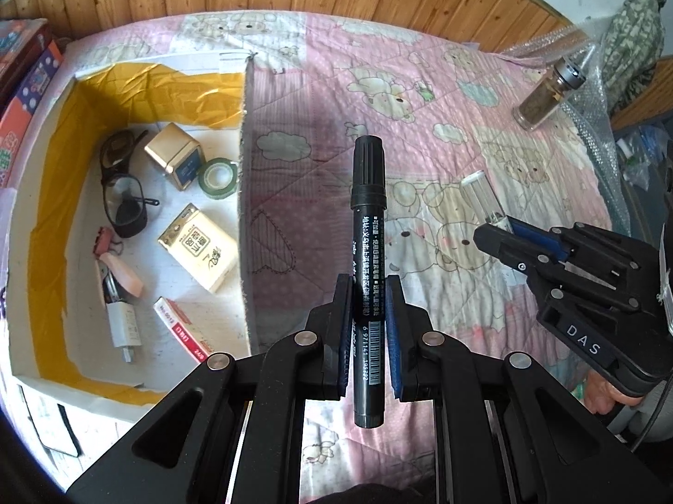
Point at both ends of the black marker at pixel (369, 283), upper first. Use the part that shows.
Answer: (367, 135) and (370, 428)
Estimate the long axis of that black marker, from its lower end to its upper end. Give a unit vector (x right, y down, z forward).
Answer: x=0.01, y=-1.00, z=0.07
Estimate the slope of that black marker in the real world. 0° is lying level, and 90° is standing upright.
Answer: 12 degrees
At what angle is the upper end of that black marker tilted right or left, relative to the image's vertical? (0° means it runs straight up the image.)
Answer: 1 degree left
